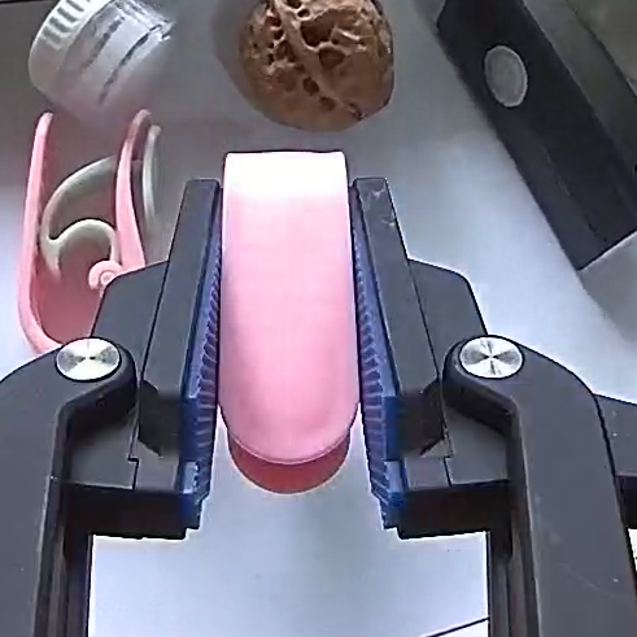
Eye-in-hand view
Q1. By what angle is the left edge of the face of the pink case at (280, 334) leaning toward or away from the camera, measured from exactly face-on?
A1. 0°

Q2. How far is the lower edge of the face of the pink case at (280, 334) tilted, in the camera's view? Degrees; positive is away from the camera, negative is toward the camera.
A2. -9

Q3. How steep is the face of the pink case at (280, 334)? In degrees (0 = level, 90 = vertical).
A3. 8°

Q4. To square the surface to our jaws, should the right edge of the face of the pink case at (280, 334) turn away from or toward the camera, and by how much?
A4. 0°

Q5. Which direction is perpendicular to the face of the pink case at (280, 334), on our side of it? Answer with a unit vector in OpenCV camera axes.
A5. (0.05, -0.18, -0.98)

